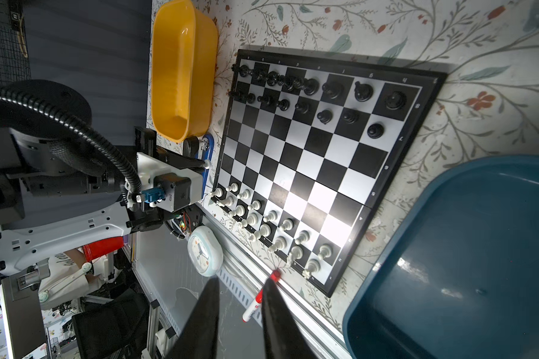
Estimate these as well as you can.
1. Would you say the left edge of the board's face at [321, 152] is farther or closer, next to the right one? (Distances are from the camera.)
farther
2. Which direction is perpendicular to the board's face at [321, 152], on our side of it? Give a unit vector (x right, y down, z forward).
(-0.57, 0.15, -0.81)
